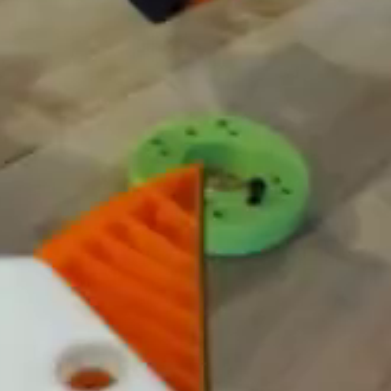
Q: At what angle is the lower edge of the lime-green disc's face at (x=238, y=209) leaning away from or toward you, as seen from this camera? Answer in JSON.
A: {"direction": "toward", "degrees": 46}
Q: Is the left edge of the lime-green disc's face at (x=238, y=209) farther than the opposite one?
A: No
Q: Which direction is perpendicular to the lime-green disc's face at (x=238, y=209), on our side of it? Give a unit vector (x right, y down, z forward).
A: [0.10, -0.72, -0.69]
